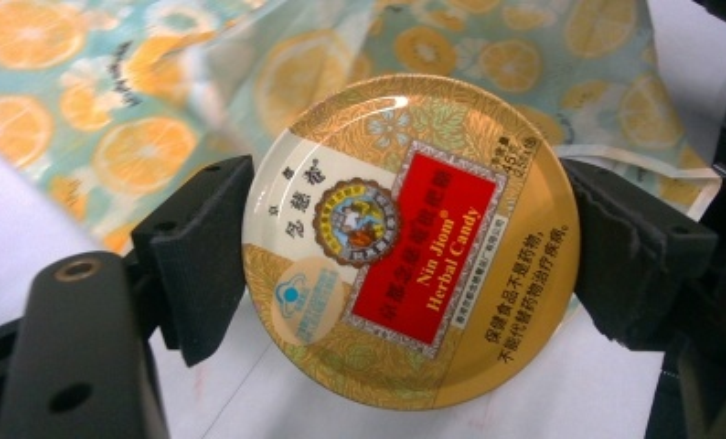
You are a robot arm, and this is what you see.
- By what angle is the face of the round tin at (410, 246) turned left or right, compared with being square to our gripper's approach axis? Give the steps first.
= Normal (right, down, forward): x=-0.03, y=0.02, z=-1.00
Fingers: x=0.03, y=-0.30, z=0.95
Result: 0 degrees.
